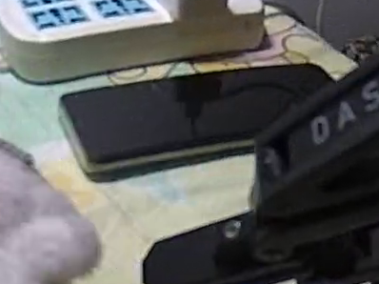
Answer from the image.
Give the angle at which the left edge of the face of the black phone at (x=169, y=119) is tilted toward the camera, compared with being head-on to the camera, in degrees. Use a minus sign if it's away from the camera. 6
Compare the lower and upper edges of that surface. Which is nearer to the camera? lower
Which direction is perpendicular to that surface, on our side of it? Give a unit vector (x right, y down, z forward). (0.07, -0.83, -0.55)
